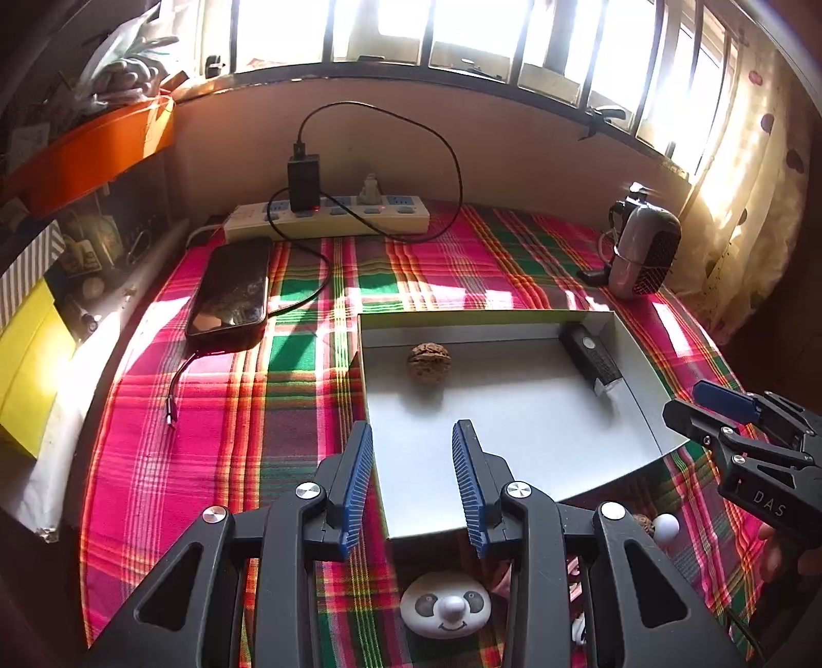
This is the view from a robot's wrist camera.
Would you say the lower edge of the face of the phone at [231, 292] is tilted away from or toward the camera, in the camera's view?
toward

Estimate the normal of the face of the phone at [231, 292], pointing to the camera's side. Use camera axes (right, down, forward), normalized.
(0.10, -0.72, -0.69)

